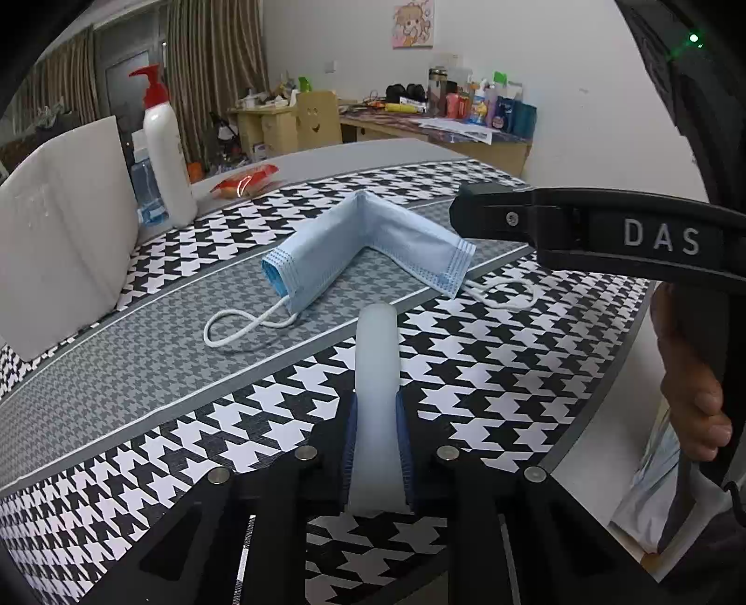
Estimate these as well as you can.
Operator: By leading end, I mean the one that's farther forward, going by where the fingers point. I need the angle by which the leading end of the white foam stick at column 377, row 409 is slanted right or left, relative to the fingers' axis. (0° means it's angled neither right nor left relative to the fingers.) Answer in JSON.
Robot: {"direction": "none", "degrees": 0}
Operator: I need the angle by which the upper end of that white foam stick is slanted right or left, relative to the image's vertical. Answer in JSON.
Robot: {"direction": "none", "degrees": 0}
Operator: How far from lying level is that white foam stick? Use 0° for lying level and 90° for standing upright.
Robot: 3 degrees
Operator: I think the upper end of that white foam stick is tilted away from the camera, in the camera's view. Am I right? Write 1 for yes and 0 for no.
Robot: 1
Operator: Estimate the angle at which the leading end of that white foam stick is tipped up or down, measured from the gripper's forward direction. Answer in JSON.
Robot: {"direction": "up", "degrees": 30}
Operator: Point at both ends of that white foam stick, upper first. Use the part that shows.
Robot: column 376, row 303 and column 377, row 513
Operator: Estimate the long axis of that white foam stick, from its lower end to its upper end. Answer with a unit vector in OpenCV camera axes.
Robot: [0.00, -0.66, 0.75]
